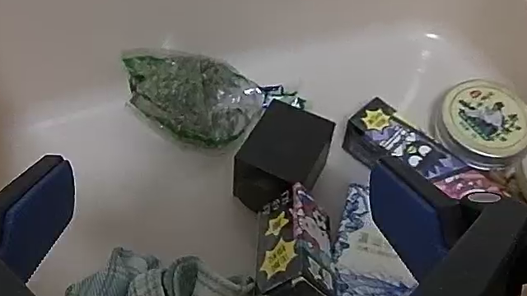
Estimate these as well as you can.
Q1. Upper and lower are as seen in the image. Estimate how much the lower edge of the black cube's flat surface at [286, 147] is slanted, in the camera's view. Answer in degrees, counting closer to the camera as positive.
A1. 38

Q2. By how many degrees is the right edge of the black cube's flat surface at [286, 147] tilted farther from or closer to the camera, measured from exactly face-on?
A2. farther by 6°

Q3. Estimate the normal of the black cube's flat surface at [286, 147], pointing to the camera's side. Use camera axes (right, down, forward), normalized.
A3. x=0.06, y=-0.61, z=-0.79

